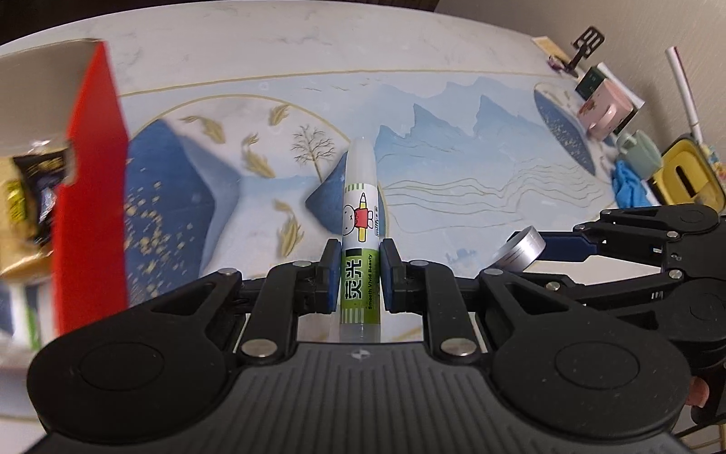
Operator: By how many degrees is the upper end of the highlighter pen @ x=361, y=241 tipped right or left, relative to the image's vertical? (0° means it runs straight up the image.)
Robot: 0°
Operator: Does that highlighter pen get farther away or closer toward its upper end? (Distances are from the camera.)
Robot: farther away
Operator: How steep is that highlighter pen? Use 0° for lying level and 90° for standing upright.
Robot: 0°
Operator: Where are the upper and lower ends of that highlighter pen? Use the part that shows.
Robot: x=361, y=138 and x=362, y=343
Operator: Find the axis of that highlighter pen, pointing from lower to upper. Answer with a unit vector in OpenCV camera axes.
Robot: [-0.01, -0.89, 0.46]
